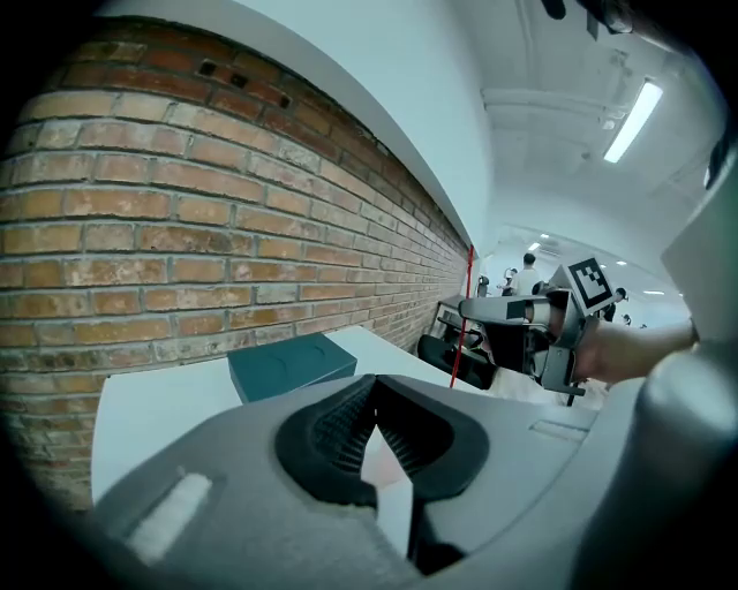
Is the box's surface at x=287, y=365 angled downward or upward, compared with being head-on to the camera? upward
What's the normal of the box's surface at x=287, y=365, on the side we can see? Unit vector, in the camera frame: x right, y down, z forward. [0.23, -0.94, -0.25]
